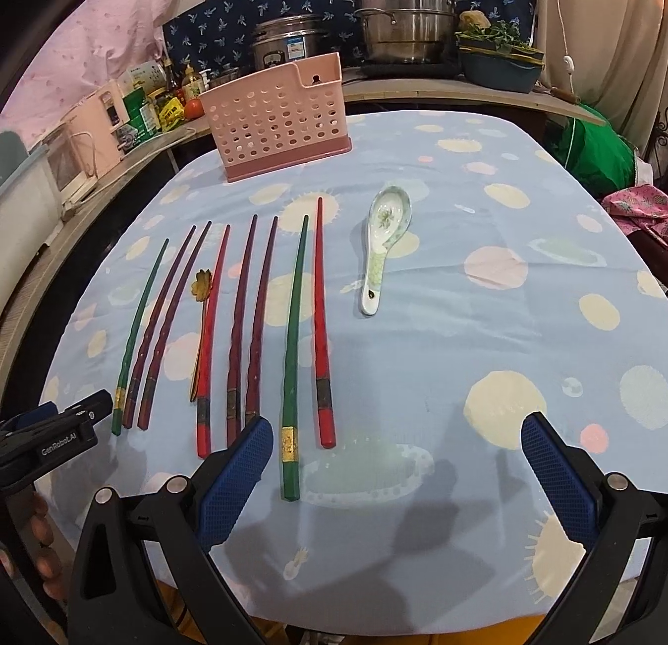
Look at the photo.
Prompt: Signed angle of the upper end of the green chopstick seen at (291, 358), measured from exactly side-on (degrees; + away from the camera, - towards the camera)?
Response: 41

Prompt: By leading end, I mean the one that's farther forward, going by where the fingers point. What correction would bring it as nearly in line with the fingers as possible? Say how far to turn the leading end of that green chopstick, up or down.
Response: Turn it 39 degrees down

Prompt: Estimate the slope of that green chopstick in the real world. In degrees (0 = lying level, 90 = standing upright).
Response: 2 degrees

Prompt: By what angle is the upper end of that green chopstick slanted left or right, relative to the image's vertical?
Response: 3 degrees right

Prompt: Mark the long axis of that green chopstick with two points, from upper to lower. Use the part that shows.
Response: (306, 215) and (292, 500)

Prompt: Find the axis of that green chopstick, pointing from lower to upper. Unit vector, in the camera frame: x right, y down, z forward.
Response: (-0.02, -0.78, 0.63)

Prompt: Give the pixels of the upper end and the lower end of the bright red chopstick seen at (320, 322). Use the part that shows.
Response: (319, 197) and (329, 448)

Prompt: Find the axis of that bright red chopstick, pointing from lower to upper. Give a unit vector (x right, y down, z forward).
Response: (-0.06, -0.77, 0.63)

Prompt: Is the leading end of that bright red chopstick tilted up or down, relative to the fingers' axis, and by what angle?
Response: 39 degrees up

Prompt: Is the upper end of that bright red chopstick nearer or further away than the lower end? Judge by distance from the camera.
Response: Further away

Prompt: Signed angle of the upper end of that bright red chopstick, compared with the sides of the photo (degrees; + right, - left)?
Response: -2

